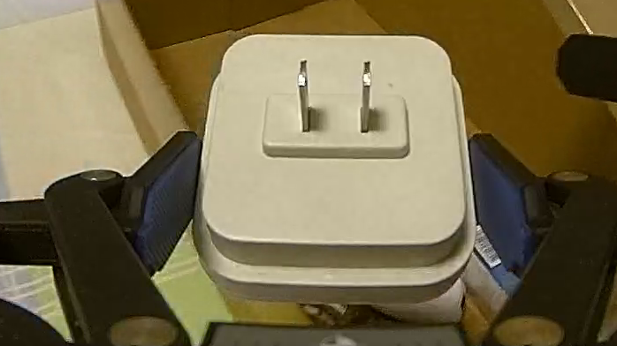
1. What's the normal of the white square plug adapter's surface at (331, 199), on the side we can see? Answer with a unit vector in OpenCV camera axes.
[-0.05, -0.51, -0.86]
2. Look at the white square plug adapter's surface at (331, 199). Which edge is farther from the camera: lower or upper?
the upper edge
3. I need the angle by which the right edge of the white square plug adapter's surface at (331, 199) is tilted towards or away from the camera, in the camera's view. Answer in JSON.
{"direction": "towards", "degrees": 1}
